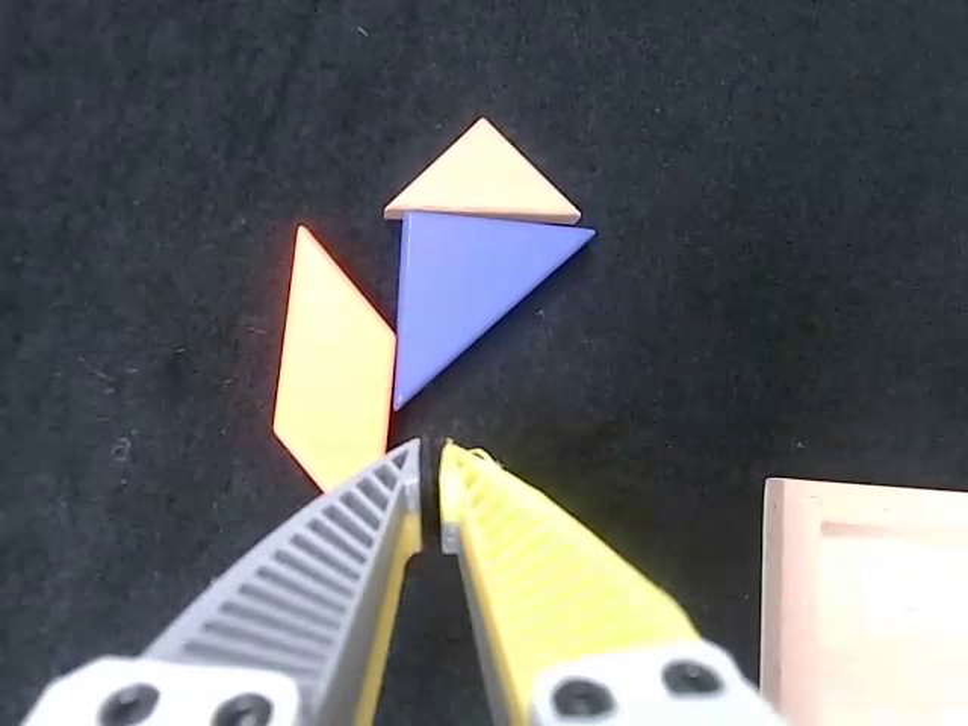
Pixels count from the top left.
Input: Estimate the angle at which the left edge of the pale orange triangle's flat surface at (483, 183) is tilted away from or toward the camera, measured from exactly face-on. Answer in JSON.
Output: {"direction": "toward", "degrees": 8}
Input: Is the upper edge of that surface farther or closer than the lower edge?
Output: Farther
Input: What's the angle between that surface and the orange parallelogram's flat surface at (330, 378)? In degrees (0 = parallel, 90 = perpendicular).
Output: 11°
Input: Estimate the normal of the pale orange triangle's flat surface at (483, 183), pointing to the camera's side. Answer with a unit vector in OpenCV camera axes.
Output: (0.12, -0.11, -0.99)
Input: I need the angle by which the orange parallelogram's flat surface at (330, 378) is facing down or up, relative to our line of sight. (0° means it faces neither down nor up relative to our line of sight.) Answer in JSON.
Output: {"direction": "up", "degrees": 1}
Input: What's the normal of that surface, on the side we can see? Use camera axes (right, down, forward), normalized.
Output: (-0.04, -0.04, -1.00)
